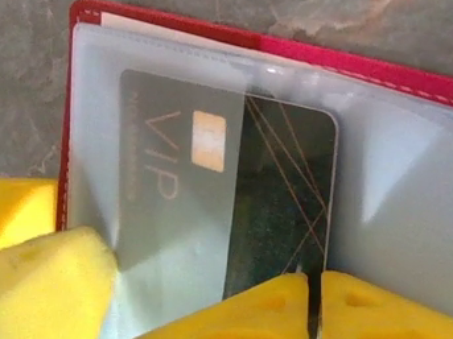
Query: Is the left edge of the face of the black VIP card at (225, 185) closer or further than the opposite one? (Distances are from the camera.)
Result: further
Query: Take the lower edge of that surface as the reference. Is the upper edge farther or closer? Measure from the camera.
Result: closer
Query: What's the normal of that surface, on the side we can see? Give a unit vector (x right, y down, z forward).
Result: (-0.67, 0.18, -0.72)
